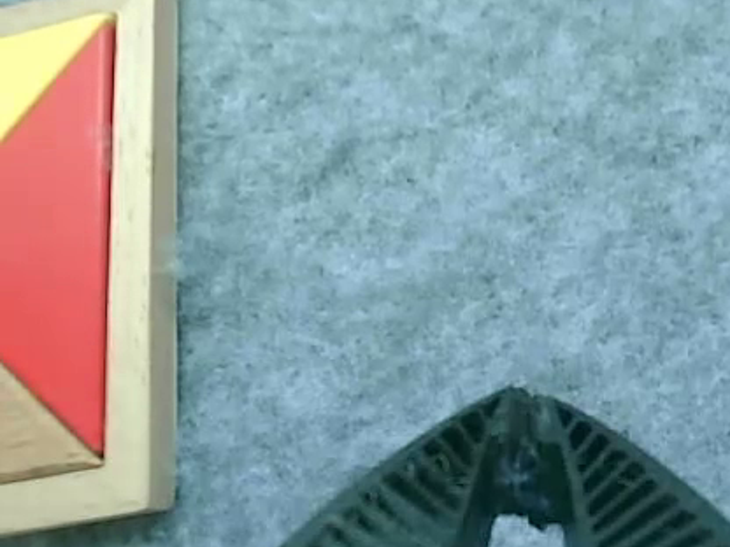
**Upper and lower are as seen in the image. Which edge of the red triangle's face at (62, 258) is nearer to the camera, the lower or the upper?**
Lower.

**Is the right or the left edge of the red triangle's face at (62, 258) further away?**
Left.

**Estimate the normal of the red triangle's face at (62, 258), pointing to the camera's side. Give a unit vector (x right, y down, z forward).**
x=-0.39, y=-0.25, z=-0.89

